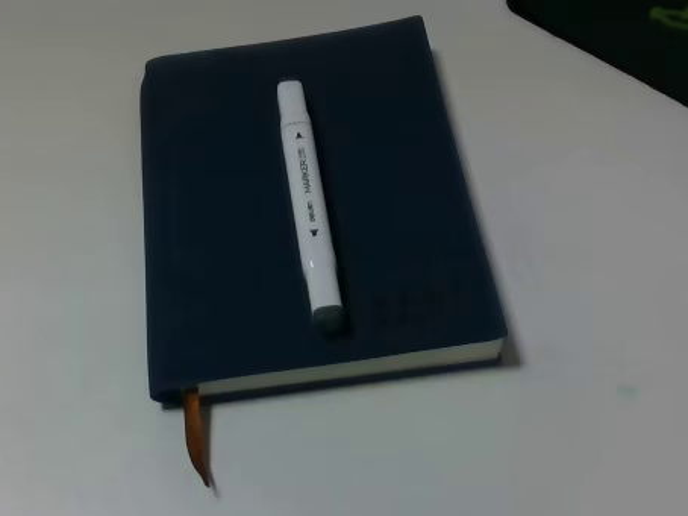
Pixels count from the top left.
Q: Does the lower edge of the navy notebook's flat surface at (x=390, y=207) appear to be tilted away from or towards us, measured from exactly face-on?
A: towards
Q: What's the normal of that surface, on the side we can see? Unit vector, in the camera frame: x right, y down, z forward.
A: [-0.04, -0.63, -0.78]
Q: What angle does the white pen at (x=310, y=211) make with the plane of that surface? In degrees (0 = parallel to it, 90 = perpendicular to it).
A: 1°
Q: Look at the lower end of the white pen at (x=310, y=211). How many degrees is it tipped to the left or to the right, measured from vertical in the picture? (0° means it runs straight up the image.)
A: 10° right
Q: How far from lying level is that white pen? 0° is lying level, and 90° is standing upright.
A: 1°
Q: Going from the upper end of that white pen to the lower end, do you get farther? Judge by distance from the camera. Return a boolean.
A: false
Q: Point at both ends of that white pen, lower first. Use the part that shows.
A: (x=332, y=334) and (x=286, y=80)
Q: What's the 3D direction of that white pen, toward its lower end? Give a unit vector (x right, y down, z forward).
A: [0.15, 0.75, -0.65]
